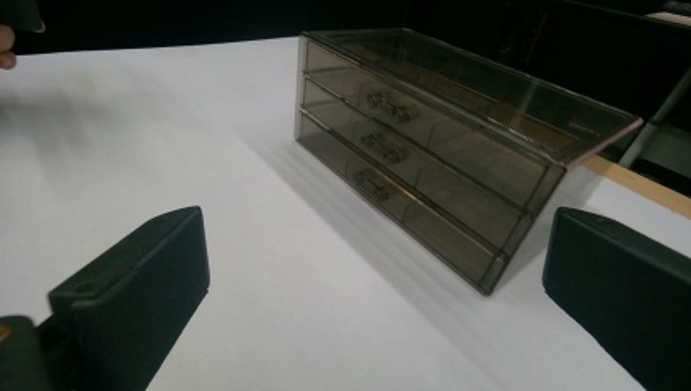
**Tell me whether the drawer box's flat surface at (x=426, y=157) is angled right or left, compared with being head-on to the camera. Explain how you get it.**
Normal (right, down, forward): (-0.77, 0.28, -0.58)
Result: Left

